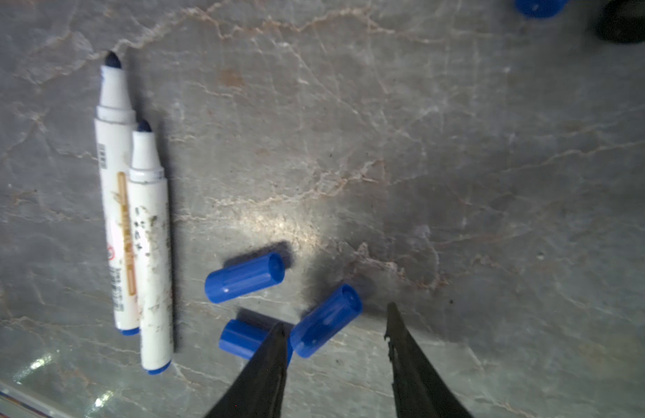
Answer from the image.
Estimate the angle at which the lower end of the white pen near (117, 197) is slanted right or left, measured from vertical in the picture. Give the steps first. Ends: lower (126, 337); upper (107, 50)
Result: right by 4 degrees
